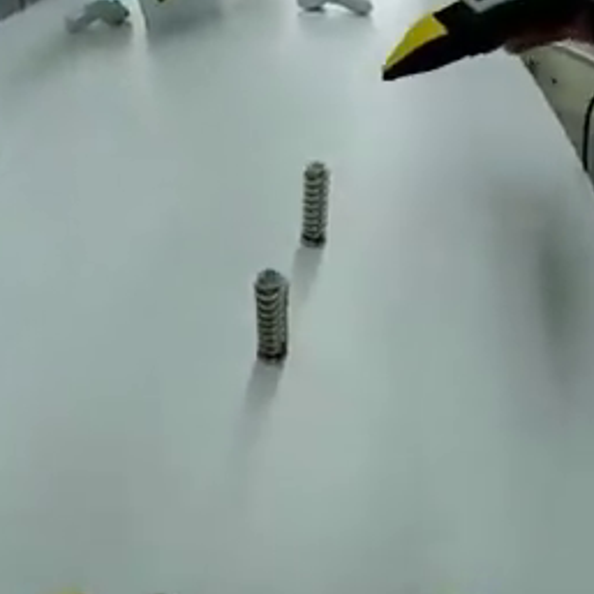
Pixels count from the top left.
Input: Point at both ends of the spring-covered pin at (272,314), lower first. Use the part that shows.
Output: (273,359) and (270,269)
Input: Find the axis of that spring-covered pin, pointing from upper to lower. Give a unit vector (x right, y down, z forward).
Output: [-0.02, 0.68, 0.73]
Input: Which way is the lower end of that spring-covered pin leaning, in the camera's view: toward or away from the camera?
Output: away from the camera
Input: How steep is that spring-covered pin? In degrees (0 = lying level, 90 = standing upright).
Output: 89°
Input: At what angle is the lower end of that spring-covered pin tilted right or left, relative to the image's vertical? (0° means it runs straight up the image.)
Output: right by 2°
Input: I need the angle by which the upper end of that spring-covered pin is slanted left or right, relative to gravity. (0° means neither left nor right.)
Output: right by 1°
